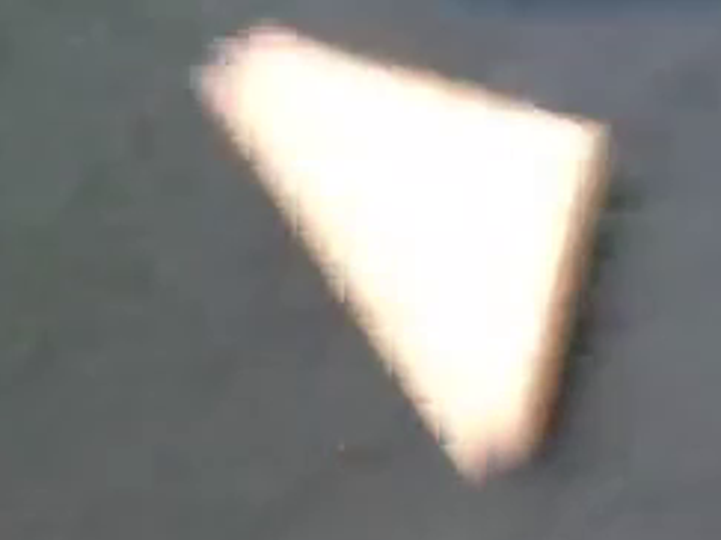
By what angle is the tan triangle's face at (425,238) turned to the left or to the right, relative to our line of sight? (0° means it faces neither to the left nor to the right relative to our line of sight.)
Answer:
to the left by 17°
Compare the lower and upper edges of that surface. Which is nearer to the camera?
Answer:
the lower edge
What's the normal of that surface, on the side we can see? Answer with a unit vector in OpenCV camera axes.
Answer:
(-0.33, -0.27, -0.91)
